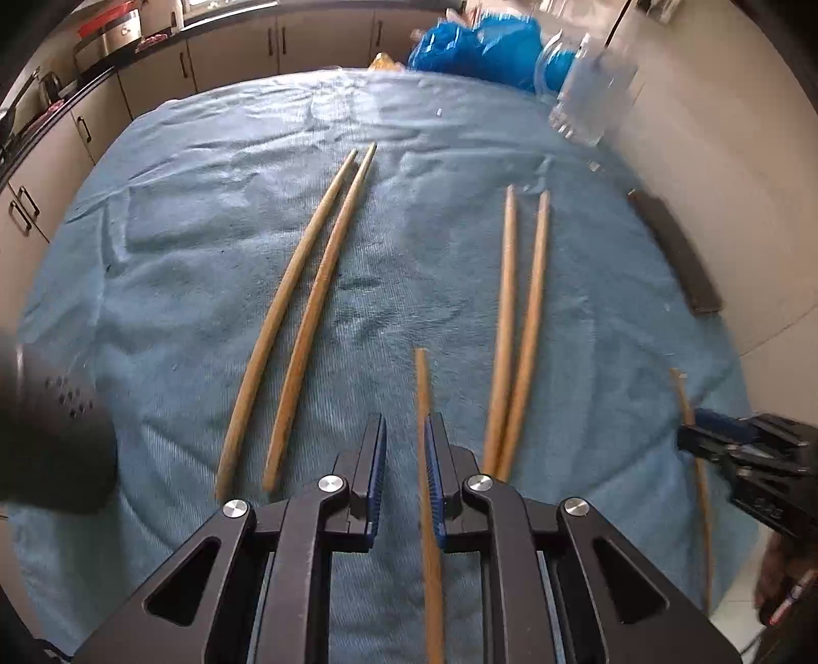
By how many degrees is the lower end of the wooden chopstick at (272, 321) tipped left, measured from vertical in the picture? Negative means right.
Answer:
21
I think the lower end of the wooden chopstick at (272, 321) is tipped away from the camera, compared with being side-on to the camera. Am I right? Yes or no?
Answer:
no
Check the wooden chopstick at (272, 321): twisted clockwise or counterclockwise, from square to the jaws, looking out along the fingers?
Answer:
clockwise
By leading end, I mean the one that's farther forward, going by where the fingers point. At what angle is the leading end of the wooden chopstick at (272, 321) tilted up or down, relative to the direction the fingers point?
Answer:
up by 49°
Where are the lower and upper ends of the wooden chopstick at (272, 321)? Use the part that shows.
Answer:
(219, 503) and (357, 150)
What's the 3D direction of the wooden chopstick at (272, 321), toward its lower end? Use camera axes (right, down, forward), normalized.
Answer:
x=-0.17, y=0.87, z=-0.46
